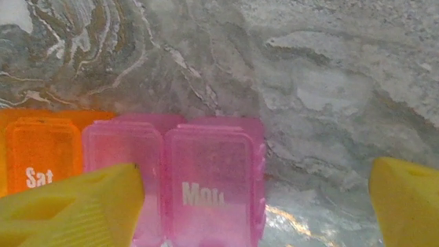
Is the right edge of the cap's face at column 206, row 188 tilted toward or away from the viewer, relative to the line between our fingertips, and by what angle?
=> Toward the viewer by 10°.
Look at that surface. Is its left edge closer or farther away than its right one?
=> Farther away.
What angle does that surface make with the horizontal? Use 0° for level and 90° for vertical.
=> 1°.
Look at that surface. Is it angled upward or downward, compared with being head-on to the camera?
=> Downward.
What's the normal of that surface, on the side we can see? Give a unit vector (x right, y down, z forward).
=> x=-0.28, y=0.25, z=-0.93
